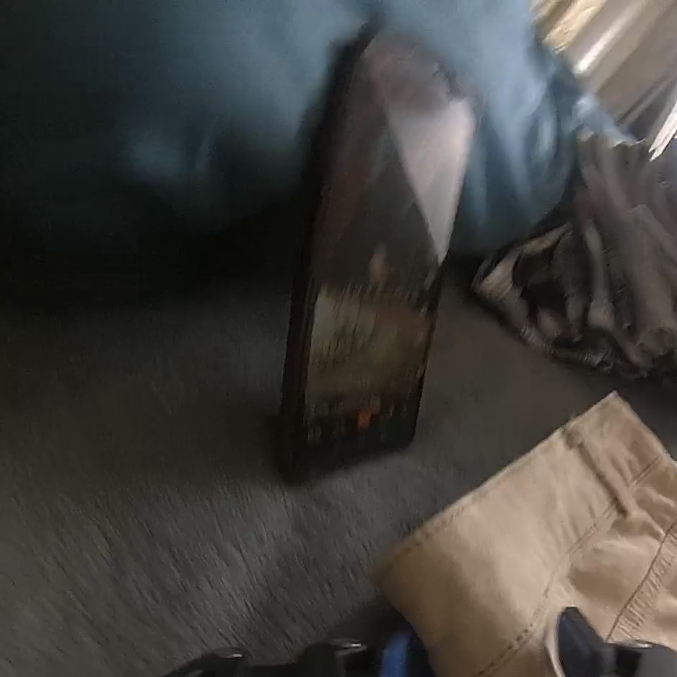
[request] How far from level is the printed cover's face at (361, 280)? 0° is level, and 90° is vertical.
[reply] 62 degrees
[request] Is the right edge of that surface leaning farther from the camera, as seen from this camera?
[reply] yes
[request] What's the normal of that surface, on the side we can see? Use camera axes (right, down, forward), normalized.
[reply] x=0.63, y=0.23, z=-0.74
